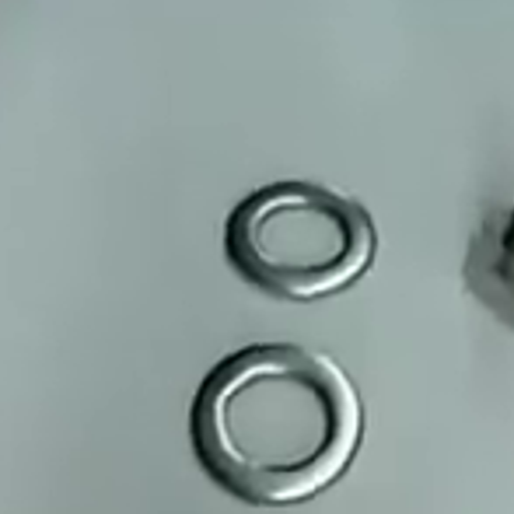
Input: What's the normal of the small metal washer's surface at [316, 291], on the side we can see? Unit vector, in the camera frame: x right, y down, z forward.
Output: [0.01, -0.62, -0.78]
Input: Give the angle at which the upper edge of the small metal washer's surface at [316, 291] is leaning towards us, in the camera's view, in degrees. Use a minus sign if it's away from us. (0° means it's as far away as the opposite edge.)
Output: -36
